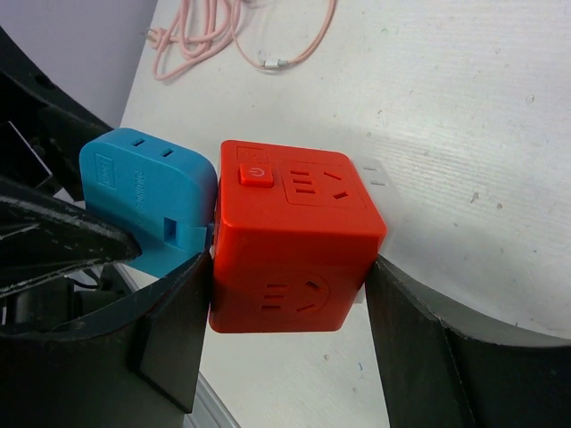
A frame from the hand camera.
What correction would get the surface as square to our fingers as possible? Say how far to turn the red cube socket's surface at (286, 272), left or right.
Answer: turn it 9 deg left
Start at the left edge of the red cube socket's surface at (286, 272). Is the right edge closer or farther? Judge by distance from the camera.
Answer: farther
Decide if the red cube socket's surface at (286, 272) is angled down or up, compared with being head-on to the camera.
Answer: down
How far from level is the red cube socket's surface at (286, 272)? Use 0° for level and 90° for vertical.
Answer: 67 deg
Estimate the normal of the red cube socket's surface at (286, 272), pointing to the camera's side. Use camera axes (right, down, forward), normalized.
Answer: (0.13, 0.59, -0.80)
